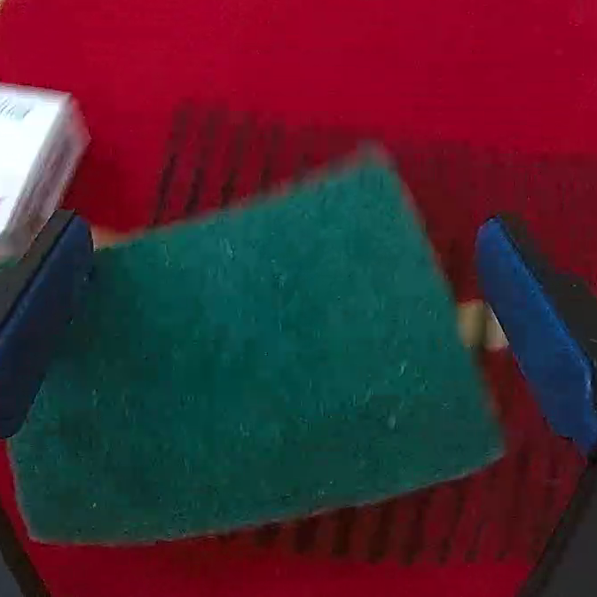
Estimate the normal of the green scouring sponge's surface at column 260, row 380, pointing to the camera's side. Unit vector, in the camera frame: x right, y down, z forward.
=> x=-0.07, y=-0.16, z=-0.99
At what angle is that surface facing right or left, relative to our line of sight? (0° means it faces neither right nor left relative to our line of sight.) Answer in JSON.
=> {"direction": "left", "degrees": 8}
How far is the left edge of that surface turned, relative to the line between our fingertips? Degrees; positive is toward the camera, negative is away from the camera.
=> -6
